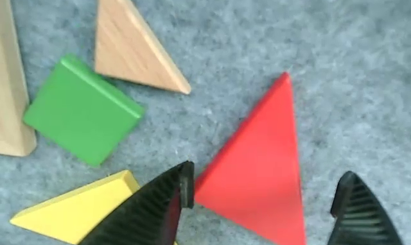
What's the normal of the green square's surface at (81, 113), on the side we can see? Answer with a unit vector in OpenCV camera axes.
[-0.09, 0.46, -0.88]

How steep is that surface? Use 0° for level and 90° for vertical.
2°.

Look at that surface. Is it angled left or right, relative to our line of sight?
Left.

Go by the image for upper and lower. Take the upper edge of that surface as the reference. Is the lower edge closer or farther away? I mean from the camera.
Farther away.

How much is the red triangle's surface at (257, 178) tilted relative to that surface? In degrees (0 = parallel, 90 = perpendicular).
2°.

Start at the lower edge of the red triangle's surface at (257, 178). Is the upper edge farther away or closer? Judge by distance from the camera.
Closer.

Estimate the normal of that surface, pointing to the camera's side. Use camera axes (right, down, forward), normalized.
[-0.05, 0.47, -0.88]

